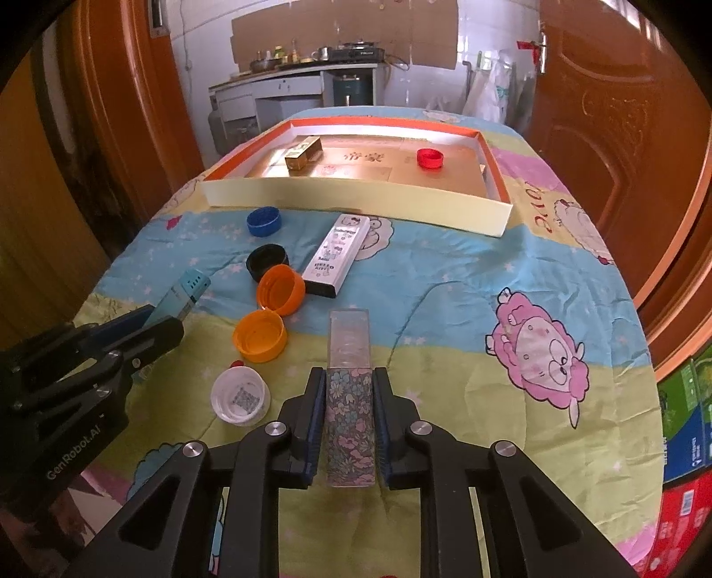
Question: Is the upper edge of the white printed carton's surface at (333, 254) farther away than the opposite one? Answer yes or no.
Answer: Yes

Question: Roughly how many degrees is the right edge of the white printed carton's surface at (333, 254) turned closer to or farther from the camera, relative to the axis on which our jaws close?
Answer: Closer to the camera by 5°

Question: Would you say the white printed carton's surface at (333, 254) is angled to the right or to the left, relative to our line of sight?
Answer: To the left

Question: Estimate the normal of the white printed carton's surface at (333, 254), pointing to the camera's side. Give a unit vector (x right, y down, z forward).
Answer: (-0.07, -0.66, -0.74)

